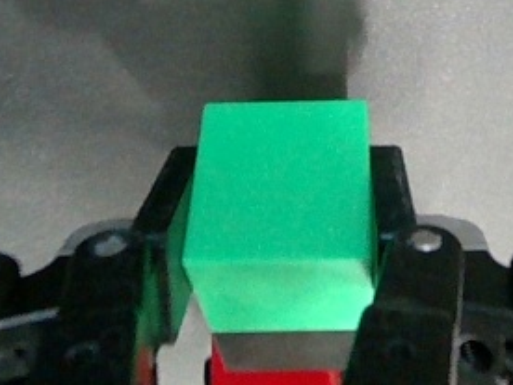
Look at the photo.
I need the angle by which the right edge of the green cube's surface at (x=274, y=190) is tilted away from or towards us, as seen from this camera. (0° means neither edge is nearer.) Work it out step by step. Normal (right, down, forward): [-0.08, -0.48, -0.88]
Result: towards by 4°
